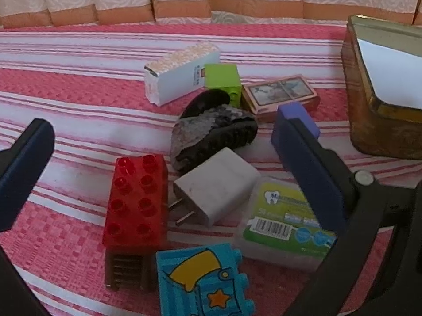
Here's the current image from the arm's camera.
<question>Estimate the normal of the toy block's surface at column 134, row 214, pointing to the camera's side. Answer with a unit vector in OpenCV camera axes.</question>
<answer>(0.04, -0.62, -0.79)</answer>
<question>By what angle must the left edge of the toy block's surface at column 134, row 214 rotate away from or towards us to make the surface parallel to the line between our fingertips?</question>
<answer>Turn it towards us by 5°.</answer>
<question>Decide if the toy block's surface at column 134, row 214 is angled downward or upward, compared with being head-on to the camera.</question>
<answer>Up.</answer>
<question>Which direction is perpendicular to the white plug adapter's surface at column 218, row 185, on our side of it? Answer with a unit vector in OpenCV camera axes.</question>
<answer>(0.04, -0.60, -0.80)</answer>
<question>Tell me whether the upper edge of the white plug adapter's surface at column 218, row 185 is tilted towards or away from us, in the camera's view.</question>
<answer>Away.</answer>
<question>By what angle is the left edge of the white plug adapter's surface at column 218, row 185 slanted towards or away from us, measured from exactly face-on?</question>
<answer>Towards by 4°.</answer>
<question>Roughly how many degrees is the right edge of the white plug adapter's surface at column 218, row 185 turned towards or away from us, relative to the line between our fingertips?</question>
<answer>Towards by 5°.</answer>
